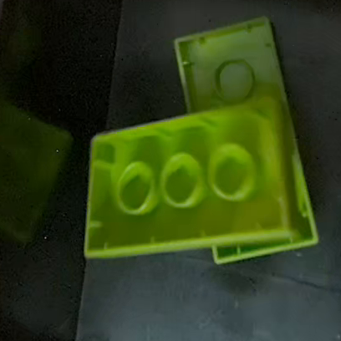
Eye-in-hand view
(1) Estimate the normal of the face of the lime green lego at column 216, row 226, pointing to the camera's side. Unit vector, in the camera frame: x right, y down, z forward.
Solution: [-0.16, -0.07, -0.98]
